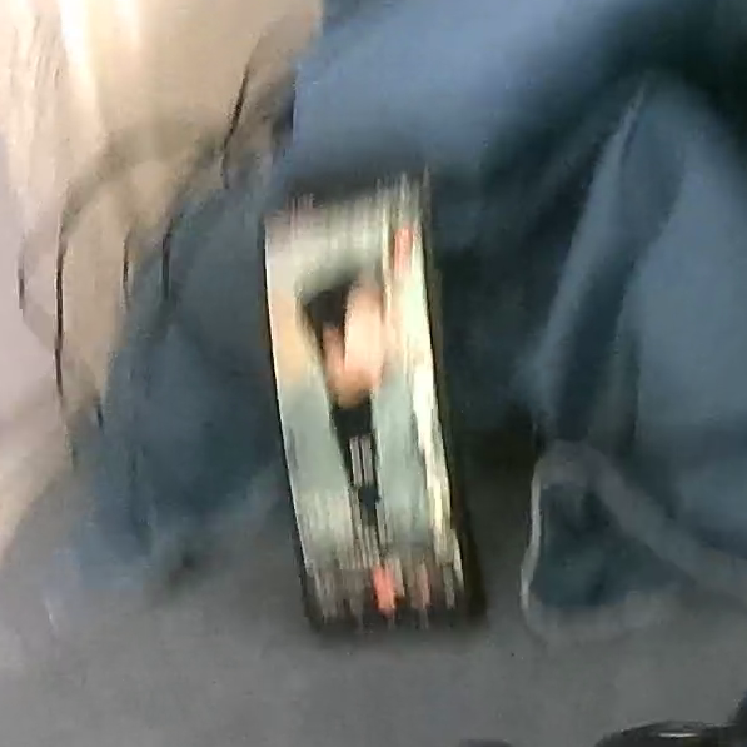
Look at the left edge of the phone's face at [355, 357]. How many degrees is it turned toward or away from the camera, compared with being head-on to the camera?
away by 29°

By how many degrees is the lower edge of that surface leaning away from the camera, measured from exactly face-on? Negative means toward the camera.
1

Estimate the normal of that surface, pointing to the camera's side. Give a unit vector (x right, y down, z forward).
[-0.47, 0.03, -0.88]

